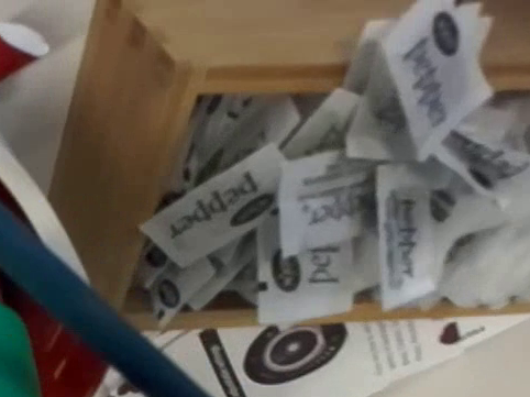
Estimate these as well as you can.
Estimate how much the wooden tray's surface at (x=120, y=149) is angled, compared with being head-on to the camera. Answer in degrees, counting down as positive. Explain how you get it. Normal (right, down, forward): x=-0.83, y=0.00, z=-0.56
Result: 0
